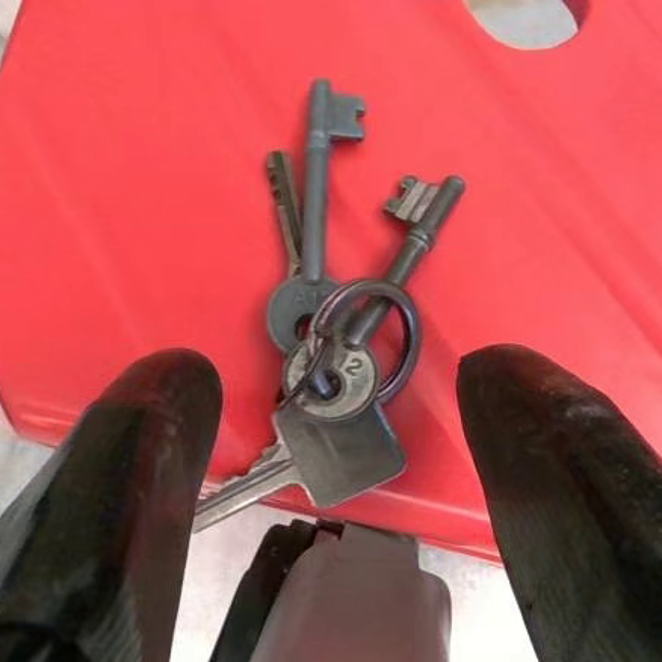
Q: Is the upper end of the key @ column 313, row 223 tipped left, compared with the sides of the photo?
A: Nope.
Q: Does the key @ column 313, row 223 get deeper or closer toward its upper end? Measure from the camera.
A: Deeper.
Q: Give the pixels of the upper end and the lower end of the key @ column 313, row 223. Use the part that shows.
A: column 337, row 83 and column 290, row 352
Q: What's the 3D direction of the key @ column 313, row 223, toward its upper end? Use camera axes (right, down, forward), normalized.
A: x=0.13, y=-0.89, z=0.43
